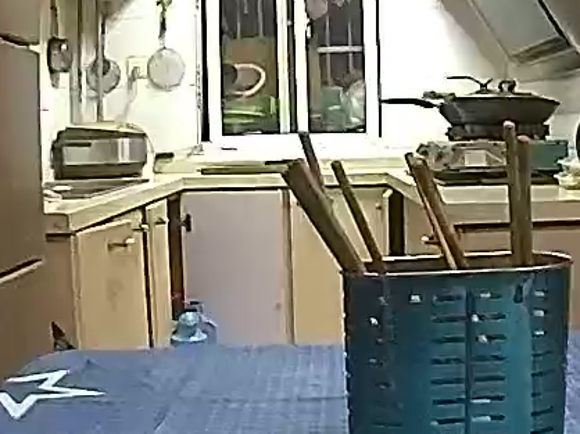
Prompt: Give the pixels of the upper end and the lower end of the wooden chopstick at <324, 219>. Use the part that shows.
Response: <290, 163> and <357, 275>

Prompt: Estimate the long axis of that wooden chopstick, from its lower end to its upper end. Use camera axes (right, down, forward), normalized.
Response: [-0.49, -0.80, -0.34]

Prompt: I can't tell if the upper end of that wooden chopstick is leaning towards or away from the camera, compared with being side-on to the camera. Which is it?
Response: Towards.

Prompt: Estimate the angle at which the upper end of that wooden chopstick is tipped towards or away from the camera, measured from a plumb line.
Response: Towards by 18°.

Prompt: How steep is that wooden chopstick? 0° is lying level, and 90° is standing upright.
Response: 58°.

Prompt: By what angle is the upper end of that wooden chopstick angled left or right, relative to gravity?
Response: Left by 28°.

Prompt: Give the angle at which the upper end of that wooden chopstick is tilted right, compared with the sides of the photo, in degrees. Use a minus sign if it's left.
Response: -31

